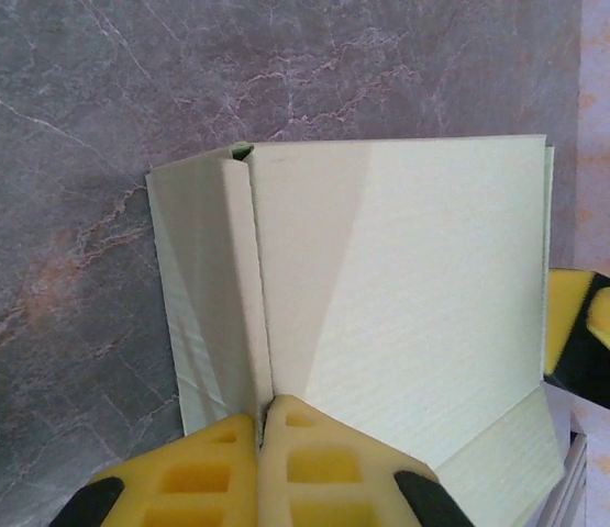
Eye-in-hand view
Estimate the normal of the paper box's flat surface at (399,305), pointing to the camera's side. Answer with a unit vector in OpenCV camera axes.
(0.69, 0.08, -0.72)
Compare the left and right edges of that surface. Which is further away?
The right edge
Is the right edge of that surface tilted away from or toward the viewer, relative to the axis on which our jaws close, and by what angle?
38 deg away from the viewer
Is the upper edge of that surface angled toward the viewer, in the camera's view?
Yes
